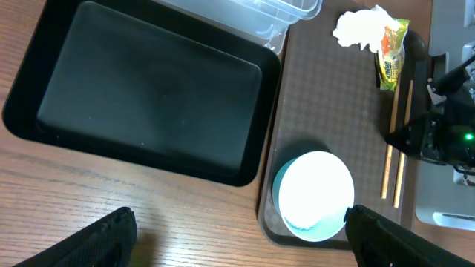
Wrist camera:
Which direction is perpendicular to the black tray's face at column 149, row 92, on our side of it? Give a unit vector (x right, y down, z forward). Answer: (0.31, -0.06, -0.95)
